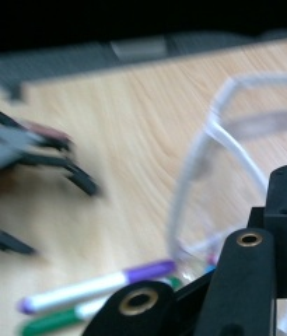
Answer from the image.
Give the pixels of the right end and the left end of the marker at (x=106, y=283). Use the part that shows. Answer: (x=174, y=264) and (x=17, y=310)
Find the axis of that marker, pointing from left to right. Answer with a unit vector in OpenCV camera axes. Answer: [0.97, -0.21, -0.12]
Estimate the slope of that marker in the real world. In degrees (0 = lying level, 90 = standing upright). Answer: 1°
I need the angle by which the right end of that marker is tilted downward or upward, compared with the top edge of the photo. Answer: Up by 16°
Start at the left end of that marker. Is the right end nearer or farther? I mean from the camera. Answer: Nearer
